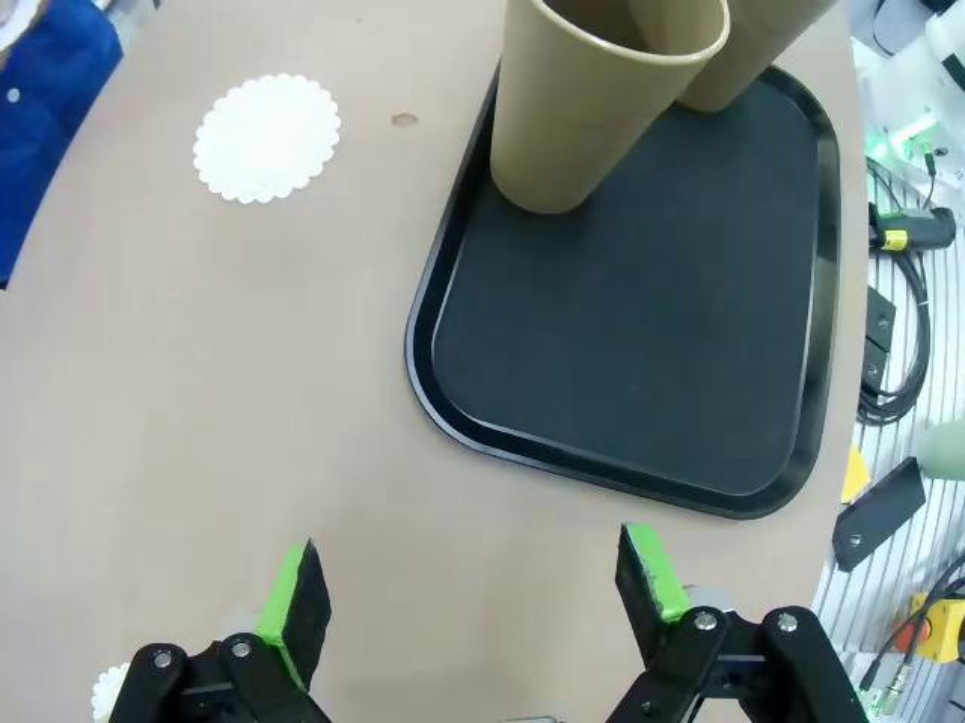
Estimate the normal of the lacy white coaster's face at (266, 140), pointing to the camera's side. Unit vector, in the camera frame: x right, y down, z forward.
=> x=0.12, y=-0.16, z=-0.98
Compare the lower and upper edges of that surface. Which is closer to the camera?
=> the lower edge
